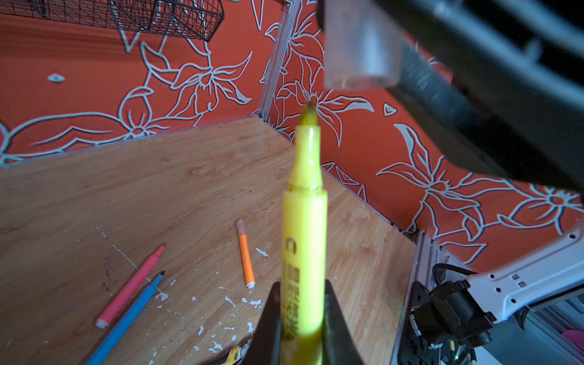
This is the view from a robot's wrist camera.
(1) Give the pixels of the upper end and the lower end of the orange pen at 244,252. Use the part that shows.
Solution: 239,219 and 251,288
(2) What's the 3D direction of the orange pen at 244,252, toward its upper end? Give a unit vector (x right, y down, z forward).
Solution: (-0.32, -0.69, 0.65)
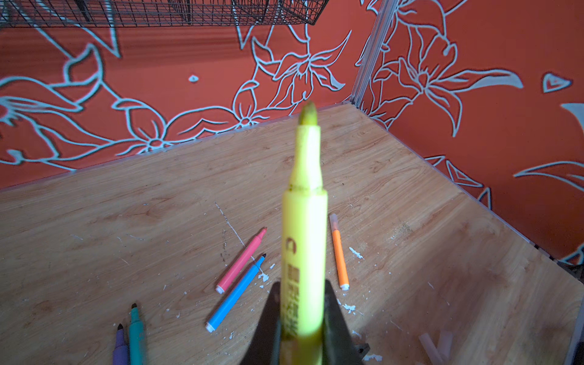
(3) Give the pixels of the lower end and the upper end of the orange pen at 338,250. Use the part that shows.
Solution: 345,290 and 332,213
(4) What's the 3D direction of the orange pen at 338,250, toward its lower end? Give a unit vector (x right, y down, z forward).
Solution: (0.01, 0.74, -0.67)
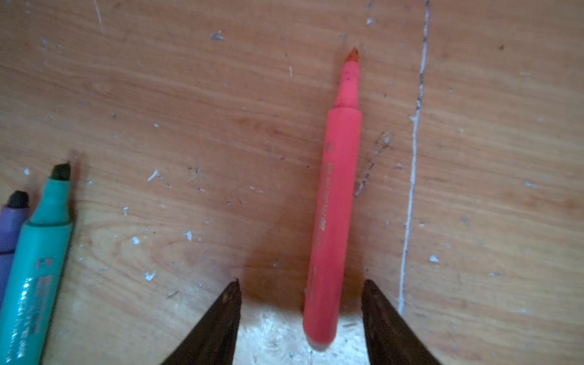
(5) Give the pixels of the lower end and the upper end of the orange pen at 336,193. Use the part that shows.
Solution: 318,349 and 353,48
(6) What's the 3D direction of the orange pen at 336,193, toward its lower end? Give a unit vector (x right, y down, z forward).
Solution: (-0.13, 0.99, 0.02)
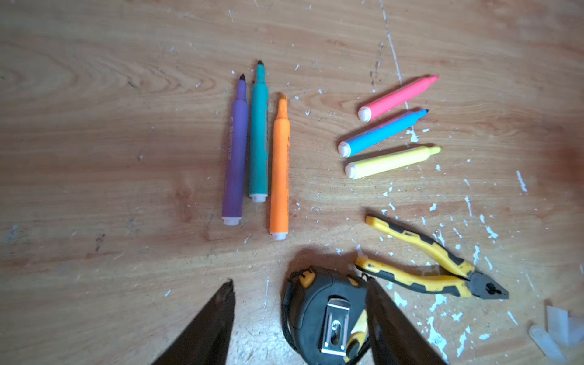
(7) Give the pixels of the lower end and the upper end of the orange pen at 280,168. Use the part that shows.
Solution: 278,239 and 283,94
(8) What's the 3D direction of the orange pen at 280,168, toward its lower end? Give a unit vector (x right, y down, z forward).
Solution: (-0.03, 0.99, -0.14)
